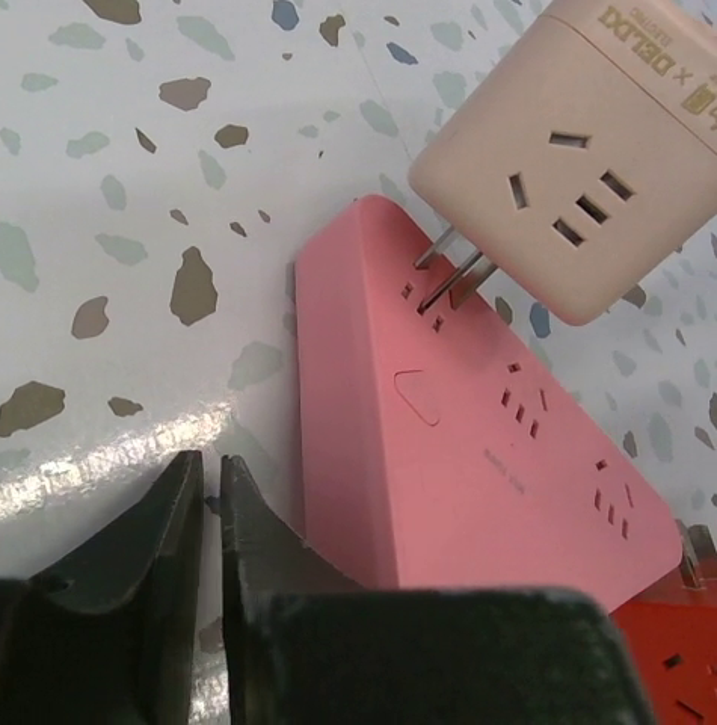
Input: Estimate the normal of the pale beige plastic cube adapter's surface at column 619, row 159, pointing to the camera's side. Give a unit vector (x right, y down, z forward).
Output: (-0.08, 0.31, -0.95)
